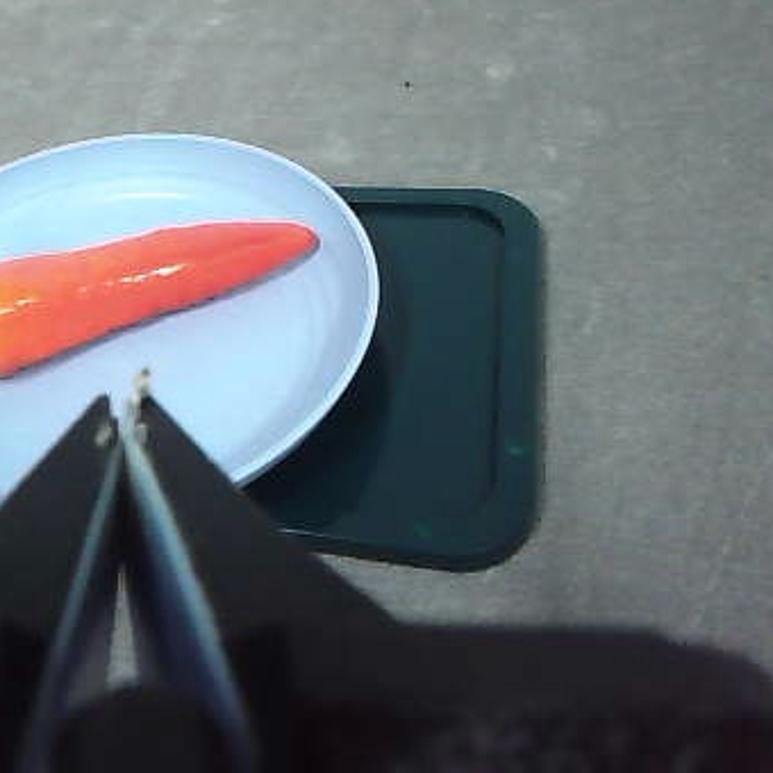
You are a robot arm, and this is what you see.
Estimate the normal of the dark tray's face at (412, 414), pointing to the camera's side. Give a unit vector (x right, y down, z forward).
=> (-0.05, -0.65, -0.76)
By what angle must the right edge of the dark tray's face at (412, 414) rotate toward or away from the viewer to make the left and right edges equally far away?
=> Turn it away from the viewer by 2°
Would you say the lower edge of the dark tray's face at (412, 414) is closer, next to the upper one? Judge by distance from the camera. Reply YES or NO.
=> YES
